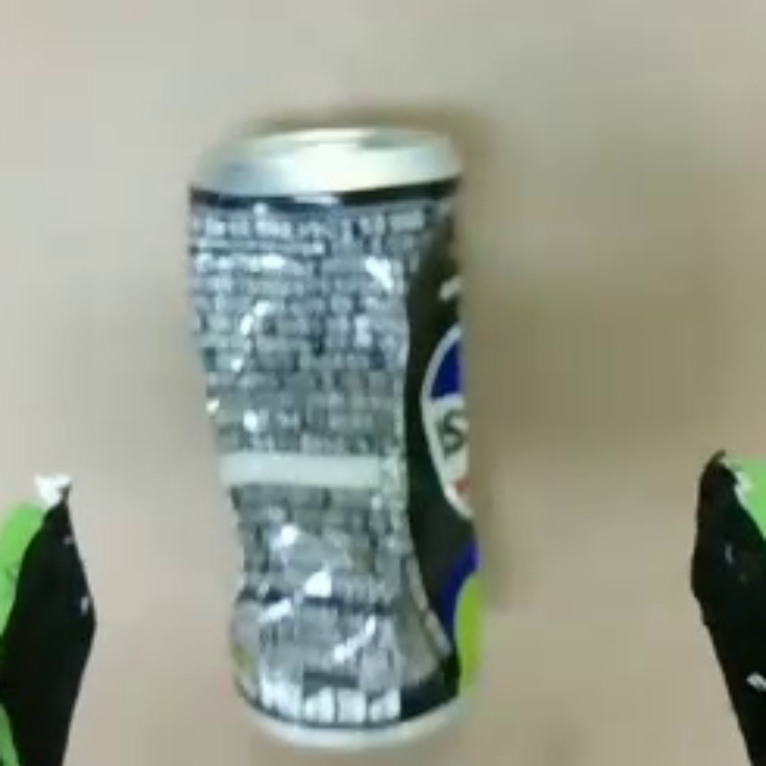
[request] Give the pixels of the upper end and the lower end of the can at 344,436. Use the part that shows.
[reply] 317,128 and 372,743
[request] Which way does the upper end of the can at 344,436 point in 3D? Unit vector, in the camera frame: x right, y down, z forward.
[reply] (-0.08, -0.96, -0.27)
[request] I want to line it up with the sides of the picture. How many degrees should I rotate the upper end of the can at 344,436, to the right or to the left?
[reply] Turn it 5 deg to the right.
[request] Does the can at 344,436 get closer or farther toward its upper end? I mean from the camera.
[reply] Closer.
